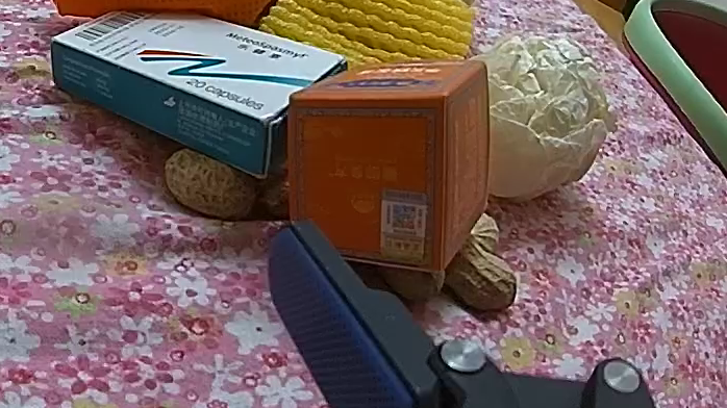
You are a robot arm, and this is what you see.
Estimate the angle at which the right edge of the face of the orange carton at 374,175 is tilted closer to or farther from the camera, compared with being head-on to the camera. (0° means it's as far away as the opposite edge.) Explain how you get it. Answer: Normal (right, down, forward): [-0.31, 0.33, -0.89]
Result: Closer by 18°.
